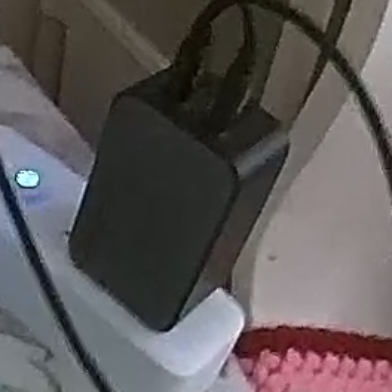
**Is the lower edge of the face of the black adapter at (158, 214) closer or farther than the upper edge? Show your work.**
Normal (right, down, forward): (-0.44, 0.37, -0.82)
Result: farther

